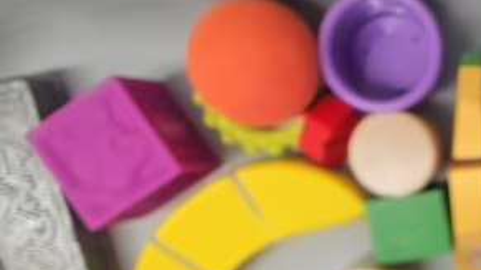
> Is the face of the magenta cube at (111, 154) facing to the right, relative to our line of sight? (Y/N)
N
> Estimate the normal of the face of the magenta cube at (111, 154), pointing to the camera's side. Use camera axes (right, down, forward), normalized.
[-0.31, 0.01, -0.95]
